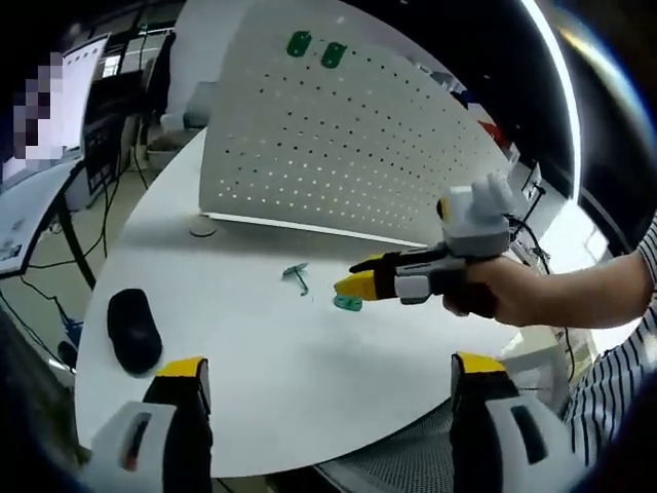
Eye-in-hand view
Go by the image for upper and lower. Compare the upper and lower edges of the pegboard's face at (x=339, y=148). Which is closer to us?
The upper edge
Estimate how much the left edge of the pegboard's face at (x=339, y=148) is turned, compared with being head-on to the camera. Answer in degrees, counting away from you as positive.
-19
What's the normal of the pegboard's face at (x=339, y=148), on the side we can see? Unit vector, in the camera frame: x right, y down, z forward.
[0.27, 0.66, -0.70]
